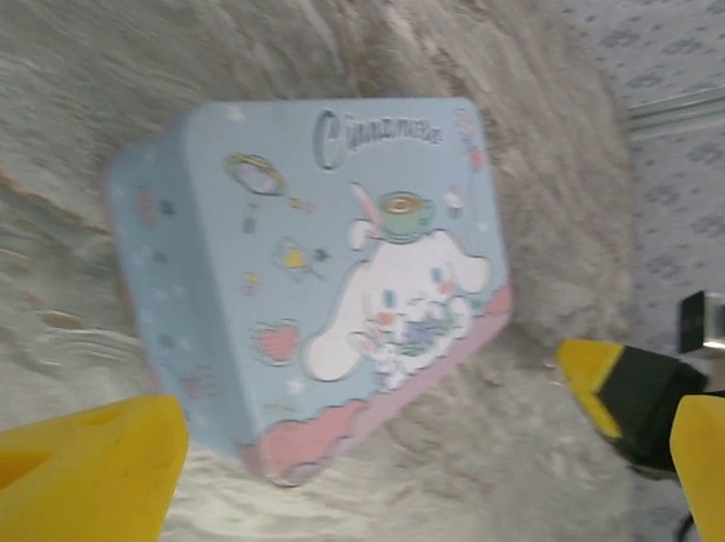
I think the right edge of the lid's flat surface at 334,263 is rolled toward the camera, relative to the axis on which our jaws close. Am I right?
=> nope
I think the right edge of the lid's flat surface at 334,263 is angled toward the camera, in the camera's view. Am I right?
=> nope
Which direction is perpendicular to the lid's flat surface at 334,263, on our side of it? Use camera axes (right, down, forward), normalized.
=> (0.71, -0.02, -0.71)
